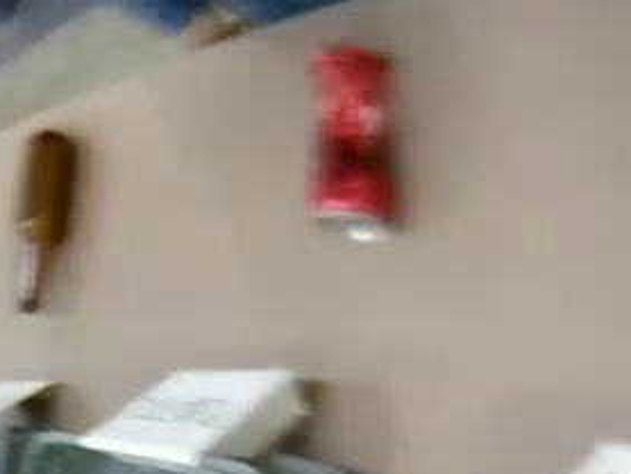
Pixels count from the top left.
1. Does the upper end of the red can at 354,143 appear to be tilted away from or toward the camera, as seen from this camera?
Away.
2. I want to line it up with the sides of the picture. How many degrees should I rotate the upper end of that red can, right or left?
Turn it 2° right.
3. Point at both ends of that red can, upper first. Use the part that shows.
349,47 and 355,239
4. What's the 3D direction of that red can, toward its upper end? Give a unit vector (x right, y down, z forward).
[0.06, -0.93, 0.37]
